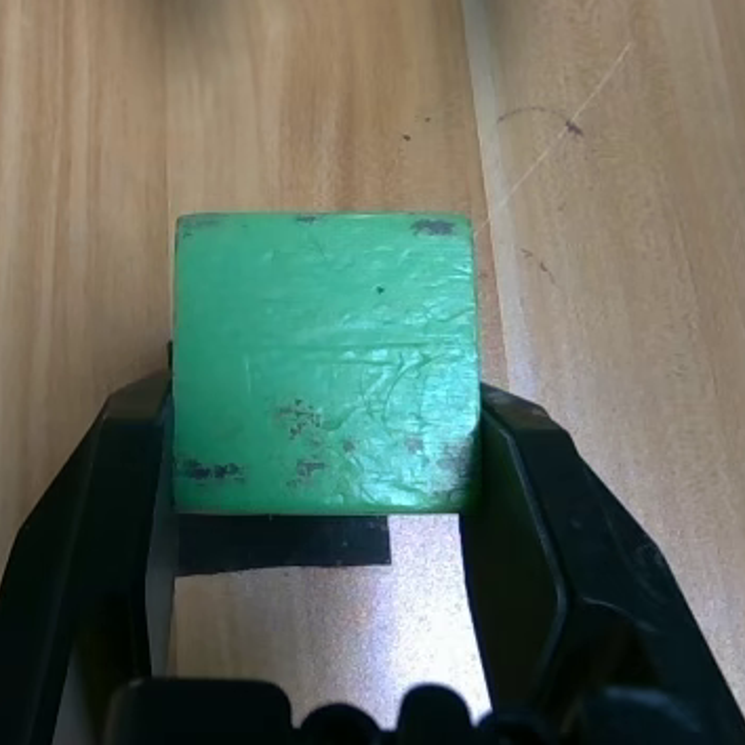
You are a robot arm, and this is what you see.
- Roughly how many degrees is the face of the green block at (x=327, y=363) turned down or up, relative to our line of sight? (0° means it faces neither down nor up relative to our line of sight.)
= 6 deg up.
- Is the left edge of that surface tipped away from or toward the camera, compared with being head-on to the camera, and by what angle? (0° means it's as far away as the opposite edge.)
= 3 deg toward.
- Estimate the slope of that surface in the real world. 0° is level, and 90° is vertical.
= 10 deg.
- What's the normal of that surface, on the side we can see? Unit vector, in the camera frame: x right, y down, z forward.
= (0.11, -0.10, -0.99)
